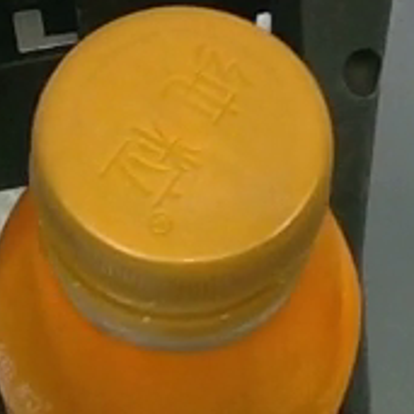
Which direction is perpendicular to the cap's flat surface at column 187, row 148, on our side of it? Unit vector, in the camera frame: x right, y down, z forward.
[0.05, -0.39, -0.92]

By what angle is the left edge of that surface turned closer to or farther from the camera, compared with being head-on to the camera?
closer by 2°

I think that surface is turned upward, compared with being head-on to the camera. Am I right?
yes

